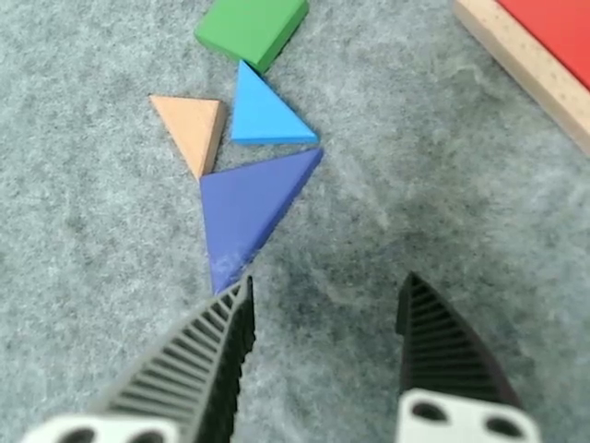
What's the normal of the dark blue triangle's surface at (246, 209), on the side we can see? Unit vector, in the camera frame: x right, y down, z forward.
(-0.21, -0.22, -0.95)

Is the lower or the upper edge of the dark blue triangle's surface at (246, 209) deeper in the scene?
Upper

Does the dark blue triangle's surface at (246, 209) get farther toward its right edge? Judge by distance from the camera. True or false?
False

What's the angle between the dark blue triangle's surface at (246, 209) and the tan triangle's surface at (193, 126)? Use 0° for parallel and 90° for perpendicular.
7°

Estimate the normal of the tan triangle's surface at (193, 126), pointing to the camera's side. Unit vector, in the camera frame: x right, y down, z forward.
(-0.31, -0.16, -0.94)

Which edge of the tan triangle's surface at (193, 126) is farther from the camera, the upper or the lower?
Upper

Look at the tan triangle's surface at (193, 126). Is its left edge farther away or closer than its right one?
Farther away

